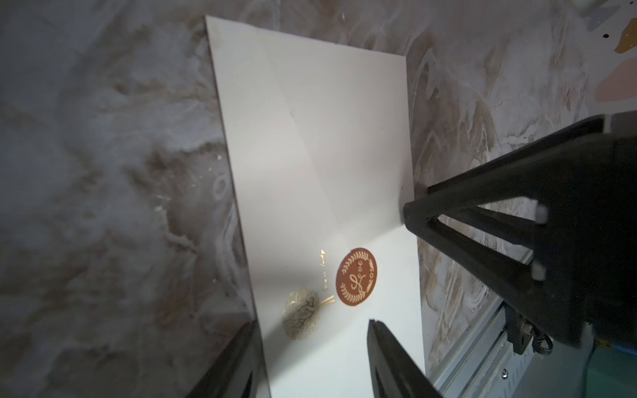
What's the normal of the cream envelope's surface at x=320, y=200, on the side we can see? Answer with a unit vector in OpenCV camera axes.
x=0.52, y=0.03, z=-0.85

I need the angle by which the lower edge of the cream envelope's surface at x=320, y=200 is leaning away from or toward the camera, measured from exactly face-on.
2 degrees away from the camera

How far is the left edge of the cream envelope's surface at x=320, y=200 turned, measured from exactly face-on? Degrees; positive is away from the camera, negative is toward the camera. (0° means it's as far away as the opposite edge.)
-32

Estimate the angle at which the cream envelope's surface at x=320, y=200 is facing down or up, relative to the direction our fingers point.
23 degrees up

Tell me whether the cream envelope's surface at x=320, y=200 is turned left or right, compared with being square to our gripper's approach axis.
right

